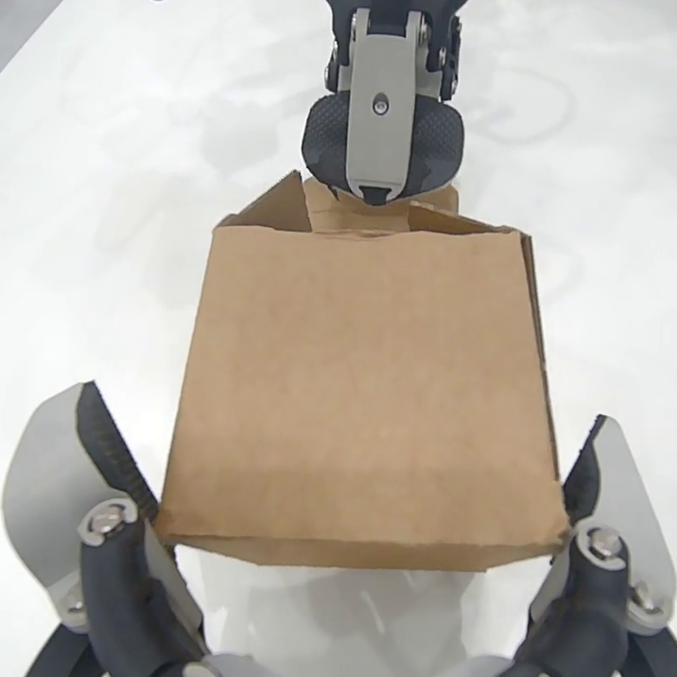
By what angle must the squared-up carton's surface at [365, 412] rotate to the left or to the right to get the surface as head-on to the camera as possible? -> Turn it right by 1°
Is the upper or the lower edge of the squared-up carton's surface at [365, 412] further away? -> Upper
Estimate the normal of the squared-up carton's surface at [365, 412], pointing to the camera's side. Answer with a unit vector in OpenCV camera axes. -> x=-0.06, y=-0.50, z=-0.87
